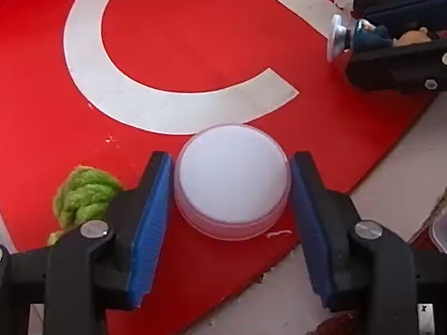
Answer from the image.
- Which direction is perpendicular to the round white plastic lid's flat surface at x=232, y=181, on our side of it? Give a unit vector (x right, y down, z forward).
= [0.00, -0.35, -0.94]
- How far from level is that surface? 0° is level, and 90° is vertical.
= 1°
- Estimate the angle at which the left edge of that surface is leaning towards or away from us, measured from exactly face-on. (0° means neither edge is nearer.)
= towards us by 1°
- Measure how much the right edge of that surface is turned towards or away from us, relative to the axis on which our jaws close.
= 0°
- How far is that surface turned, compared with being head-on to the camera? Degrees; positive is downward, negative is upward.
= -18
